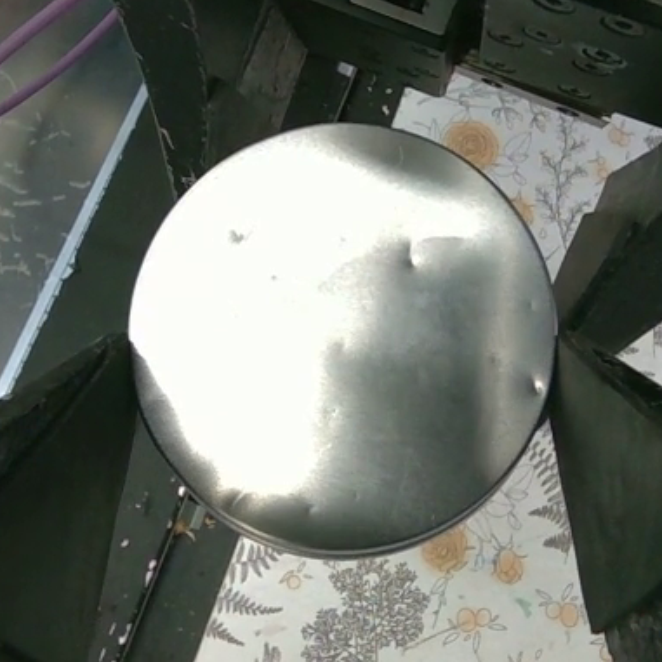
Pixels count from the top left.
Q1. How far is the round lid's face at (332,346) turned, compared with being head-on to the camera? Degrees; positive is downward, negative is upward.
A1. -9

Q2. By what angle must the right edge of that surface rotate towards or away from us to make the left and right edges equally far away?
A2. turn it away from us by 2 degrees

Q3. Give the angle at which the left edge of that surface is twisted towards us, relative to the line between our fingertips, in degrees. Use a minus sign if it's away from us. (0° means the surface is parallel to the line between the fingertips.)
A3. 0

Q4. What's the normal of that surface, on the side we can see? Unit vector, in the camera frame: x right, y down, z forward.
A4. (-0.04, -0.18, -0.98)

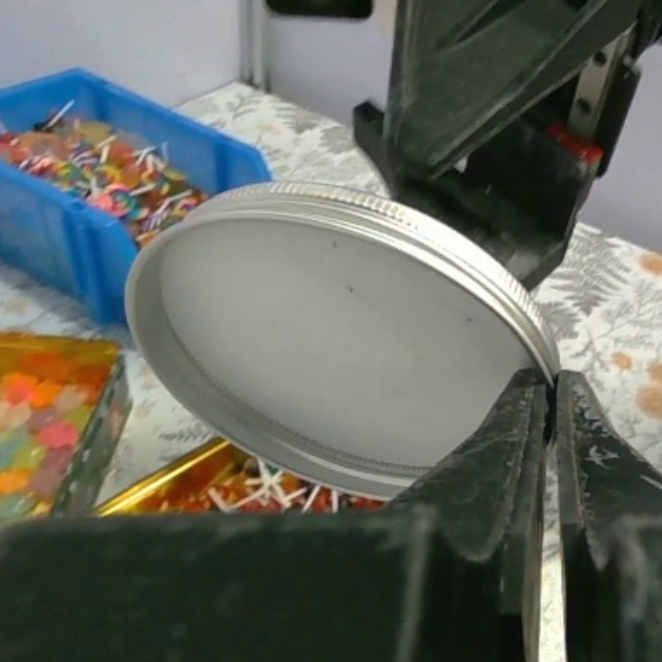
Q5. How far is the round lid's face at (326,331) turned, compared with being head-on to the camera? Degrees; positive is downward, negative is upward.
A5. 51

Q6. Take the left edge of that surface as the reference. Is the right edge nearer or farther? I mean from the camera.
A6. nearer

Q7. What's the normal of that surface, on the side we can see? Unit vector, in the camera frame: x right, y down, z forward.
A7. (-0.29, 0.74, -0.61)

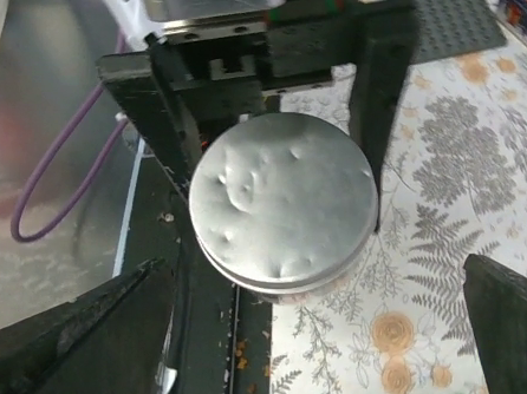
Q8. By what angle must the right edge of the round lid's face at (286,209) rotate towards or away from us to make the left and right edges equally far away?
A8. turn it away from us by 6 degrees

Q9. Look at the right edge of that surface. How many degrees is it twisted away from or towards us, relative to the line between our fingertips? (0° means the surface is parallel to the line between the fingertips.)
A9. towards us by 1 degree

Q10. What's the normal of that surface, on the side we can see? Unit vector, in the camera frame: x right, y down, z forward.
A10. (-0.13, -0.41, -0.90)

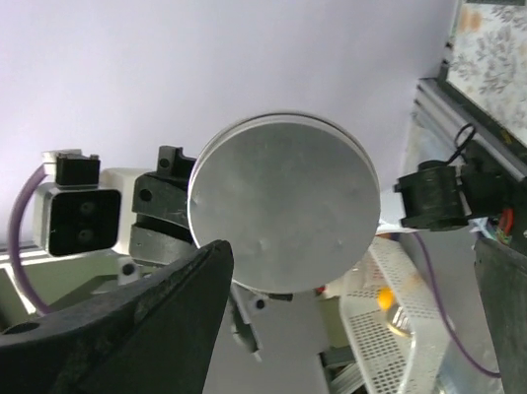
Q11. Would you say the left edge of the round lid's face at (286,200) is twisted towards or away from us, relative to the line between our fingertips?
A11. towards us

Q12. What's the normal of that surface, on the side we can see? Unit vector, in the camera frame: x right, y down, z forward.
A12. (-0.02, 0.32, -0.95)

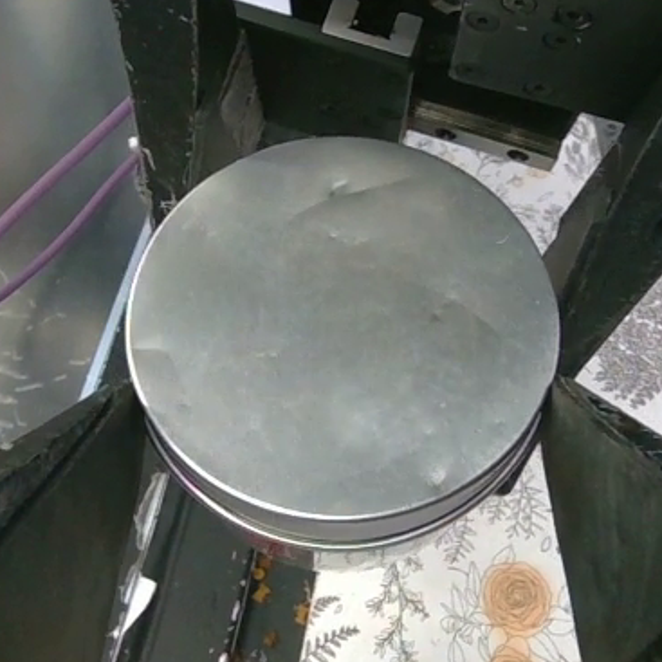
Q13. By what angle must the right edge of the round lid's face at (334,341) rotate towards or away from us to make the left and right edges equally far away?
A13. turn it towards us by 3 degrees

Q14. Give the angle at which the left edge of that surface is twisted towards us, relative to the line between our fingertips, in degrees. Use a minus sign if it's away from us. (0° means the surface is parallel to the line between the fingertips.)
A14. 4

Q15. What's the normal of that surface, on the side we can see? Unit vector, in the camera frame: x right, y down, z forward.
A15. (0.04, -0.46, -0.89)

